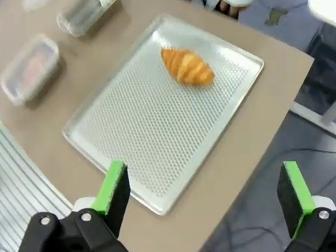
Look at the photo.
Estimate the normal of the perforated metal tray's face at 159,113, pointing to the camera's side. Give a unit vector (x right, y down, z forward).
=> [-0.20, -0.31, -0.93]
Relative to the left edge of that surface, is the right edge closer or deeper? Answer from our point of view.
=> Closer.
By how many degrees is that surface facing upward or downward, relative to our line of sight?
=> Upward by 21 degrees.
